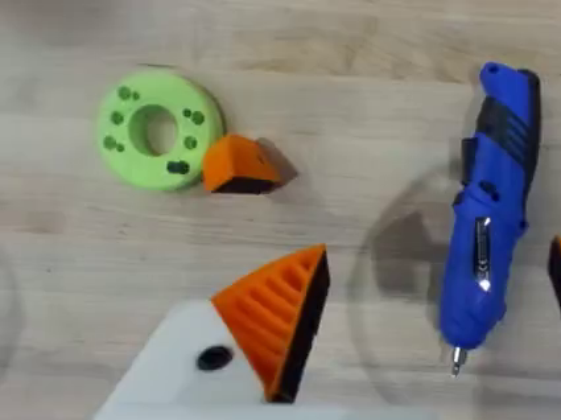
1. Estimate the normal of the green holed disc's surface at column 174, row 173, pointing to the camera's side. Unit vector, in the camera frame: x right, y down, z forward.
(-0.29, 0.02, -0.96)
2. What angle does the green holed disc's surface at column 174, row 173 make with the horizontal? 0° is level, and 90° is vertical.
1 degree
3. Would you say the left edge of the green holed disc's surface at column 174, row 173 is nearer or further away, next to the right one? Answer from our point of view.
further away
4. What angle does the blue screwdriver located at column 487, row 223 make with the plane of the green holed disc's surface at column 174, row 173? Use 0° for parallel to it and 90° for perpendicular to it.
2 degrees
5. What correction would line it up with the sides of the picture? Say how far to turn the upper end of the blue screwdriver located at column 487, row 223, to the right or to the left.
turn it to the left by 12 degrees
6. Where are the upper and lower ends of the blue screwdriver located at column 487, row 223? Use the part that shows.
column 520, row 66 and column 455, row 376
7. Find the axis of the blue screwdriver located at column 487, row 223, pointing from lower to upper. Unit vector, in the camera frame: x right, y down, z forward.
(0.19, -0.98, -0.04)
